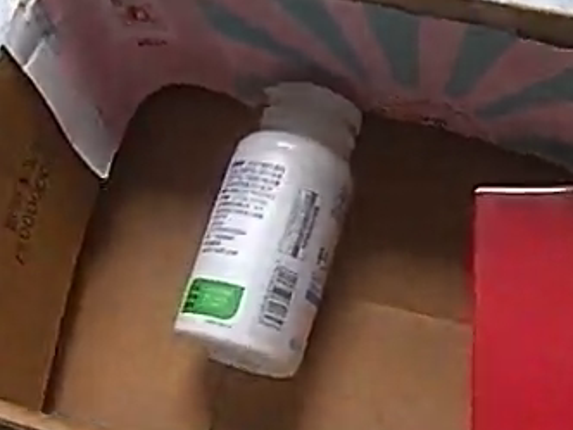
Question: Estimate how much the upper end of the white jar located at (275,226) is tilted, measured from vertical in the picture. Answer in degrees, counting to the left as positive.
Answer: -17

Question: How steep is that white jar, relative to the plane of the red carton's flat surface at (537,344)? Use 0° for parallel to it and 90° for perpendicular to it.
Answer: 2°

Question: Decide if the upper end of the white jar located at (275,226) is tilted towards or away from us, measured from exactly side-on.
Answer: away

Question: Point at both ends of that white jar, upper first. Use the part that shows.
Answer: (320,86) and (234,367)

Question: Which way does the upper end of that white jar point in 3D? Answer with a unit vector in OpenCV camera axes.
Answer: [0.28, -0.91, 0.31]

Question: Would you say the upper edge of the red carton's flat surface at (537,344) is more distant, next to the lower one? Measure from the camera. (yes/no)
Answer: yes

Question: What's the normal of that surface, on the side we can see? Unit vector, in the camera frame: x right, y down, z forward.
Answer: [-0.27, -0.36, -0.89]

